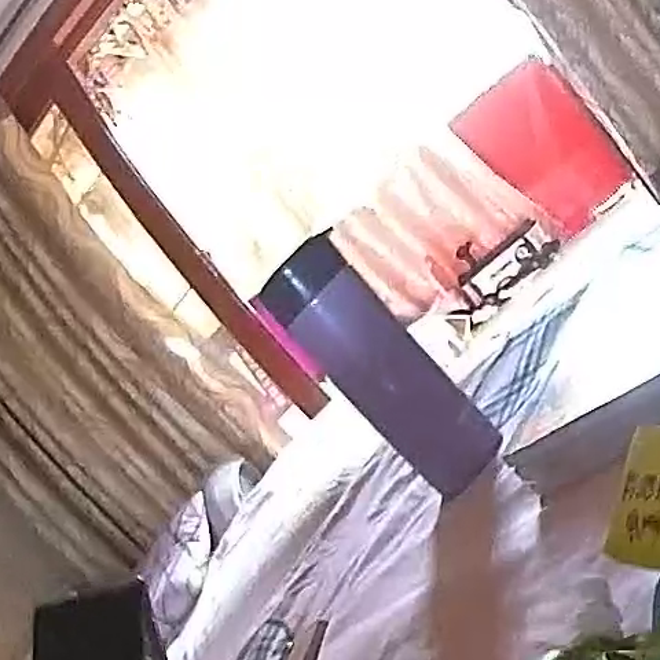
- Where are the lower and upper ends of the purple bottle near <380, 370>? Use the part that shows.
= <478, 478> and <288, 259>
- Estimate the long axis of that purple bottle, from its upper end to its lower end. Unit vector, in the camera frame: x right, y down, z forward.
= (0.68, 0.73, -0.03)
